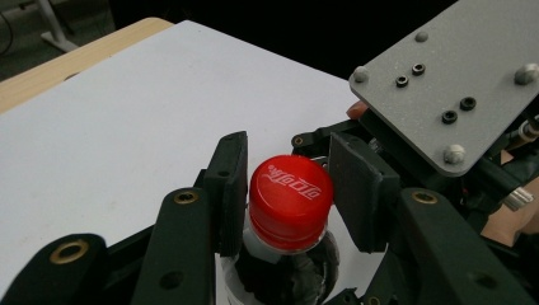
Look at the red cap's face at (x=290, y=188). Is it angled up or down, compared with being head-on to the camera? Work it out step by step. Normal (right, down, forward): [0.07, -0.68, -0.73]
Result: up
